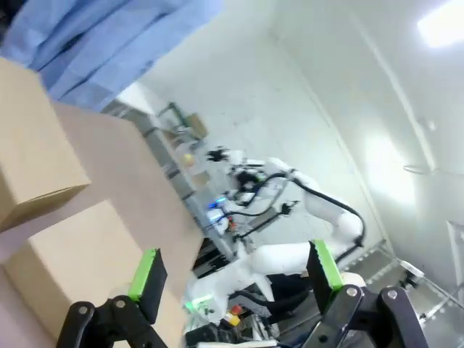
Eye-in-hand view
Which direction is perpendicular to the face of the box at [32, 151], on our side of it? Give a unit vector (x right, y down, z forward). [0.84, -0.54, -0.06]
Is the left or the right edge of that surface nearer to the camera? the left edge
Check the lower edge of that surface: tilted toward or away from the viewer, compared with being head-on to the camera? toward the viewer
